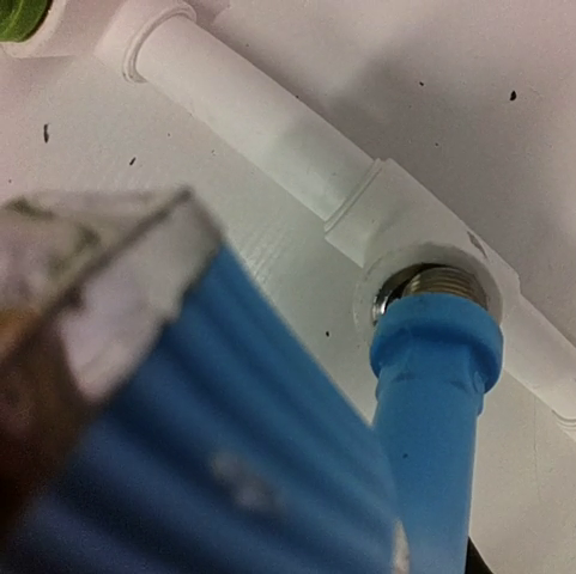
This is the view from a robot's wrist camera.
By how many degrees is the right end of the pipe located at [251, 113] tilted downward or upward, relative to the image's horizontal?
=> 38° down
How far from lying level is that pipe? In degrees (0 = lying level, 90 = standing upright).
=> 1°
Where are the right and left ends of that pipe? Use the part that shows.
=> [352, 193] and [148, 36]
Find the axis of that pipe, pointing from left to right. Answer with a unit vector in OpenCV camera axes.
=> x=0.79, y=0.61, z=0.07
